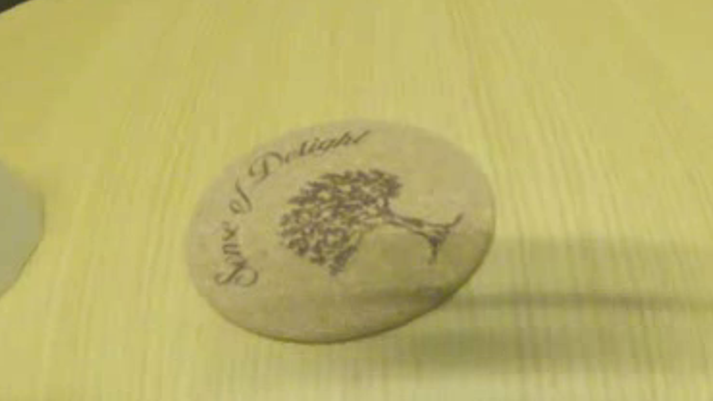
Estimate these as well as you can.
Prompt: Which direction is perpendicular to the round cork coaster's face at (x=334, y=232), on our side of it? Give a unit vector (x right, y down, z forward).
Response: x=-0.17, y=-0.66, z=-0.74

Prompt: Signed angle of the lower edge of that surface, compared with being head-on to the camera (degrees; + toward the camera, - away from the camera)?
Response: 38

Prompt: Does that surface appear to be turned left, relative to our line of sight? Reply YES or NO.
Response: YES

